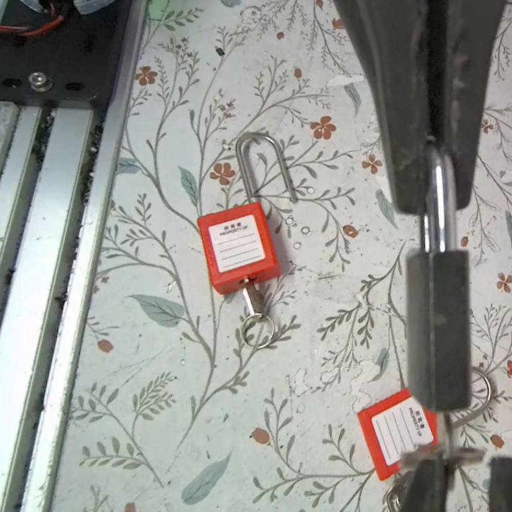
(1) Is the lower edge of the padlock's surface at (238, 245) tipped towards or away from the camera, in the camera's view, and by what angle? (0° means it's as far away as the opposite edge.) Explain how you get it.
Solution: Normal (right, down, forward): [-0.17, -0.33, -0.93]
Result: 21° towards the camera
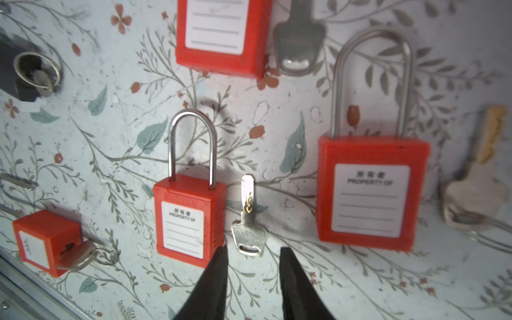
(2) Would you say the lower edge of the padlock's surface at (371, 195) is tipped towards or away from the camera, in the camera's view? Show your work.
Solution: Normal (right, down, forward): [-0.24, 0.26, -0.93]
Result: Away from the camera
